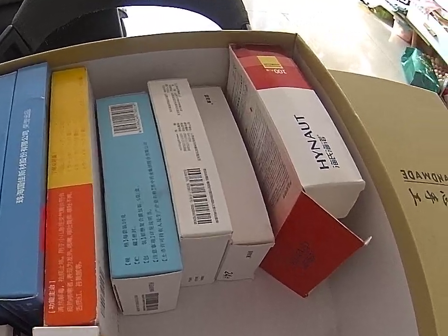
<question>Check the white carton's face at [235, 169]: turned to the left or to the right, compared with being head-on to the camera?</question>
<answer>To the right.</answer>
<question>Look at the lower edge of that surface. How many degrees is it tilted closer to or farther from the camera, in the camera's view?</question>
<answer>39° closer to the camera.</answer>
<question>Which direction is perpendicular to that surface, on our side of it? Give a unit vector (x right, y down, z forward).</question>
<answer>x=0.19, y=-0.62, z=-0.76</answer>
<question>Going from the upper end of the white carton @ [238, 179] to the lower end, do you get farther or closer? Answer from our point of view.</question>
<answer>Closer.</answer>
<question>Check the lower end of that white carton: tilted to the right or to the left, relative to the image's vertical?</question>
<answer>To the right.</answer>
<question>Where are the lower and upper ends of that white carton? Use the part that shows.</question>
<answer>[259, 277] and [208, 84]</answer>
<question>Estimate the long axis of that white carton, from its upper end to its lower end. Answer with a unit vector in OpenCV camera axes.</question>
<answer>x=0.19, y=0.81, z=-0.56</answer>
